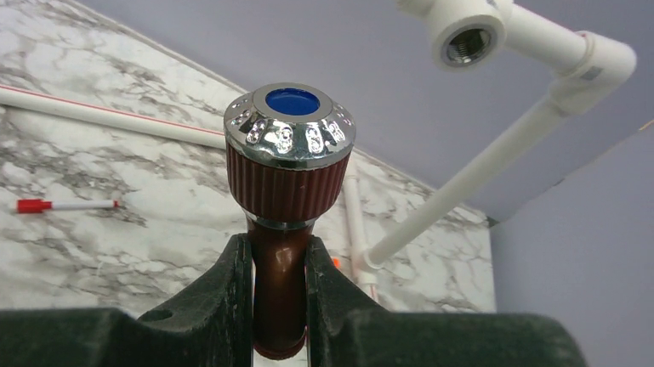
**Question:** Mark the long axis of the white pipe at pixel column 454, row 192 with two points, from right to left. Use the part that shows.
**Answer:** column 557, row 105 and column 368, row 264

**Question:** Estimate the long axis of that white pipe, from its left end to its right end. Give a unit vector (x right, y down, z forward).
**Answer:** [0.39, -0.57, -0.72]

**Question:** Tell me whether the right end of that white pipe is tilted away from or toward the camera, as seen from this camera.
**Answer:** Toward

